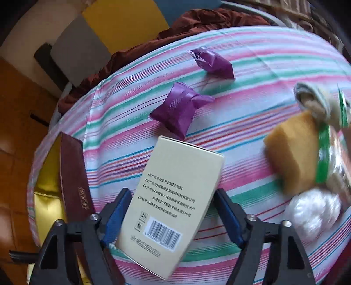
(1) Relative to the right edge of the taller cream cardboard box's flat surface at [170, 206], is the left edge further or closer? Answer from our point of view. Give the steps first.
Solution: Normal (right, down, forward): [-0.28, -0.44, -0.85]
Result: Further.
